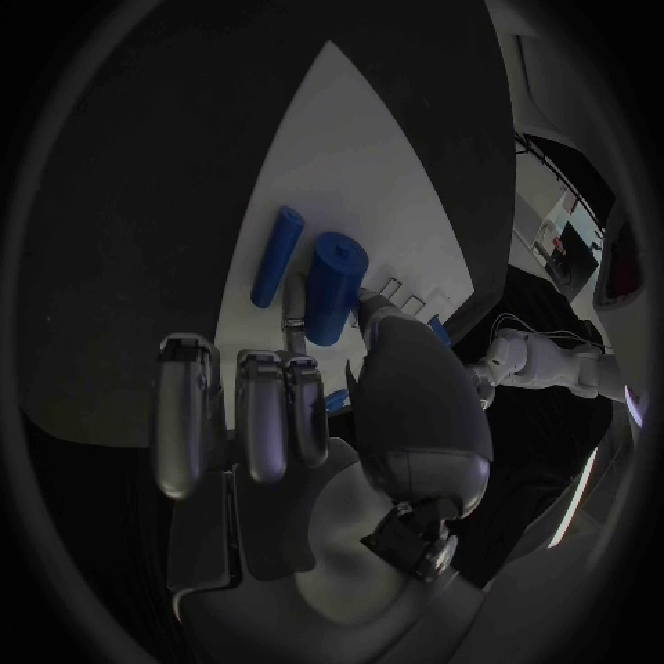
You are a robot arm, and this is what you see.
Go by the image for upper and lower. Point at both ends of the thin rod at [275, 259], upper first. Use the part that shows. [294, 211] and [258, 307]
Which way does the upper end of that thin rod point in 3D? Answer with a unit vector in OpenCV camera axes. x=0.53, y=-0.62, z=-0.58
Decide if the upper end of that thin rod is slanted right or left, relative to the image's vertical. Right
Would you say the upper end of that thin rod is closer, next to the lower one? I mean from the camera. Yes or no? Yes
